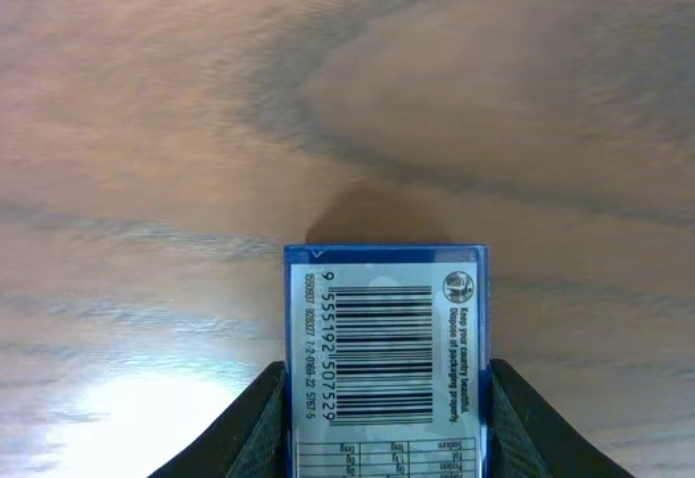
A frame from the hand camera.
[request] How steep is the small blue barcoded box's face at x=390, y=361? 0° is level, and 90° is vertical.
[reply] 4°
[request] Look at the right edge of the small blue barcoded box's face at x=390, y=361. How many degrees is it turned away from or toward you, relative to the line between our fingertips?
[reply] away by 3°
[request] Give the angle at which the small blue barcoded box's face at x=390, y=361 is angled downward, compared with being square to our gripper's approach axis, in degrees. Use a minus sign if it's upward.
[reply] -27
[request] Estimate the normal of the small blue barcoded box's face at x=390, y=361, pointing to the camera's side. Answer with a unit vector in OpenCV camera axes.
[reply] [-0.03, -0.04, -1.00]
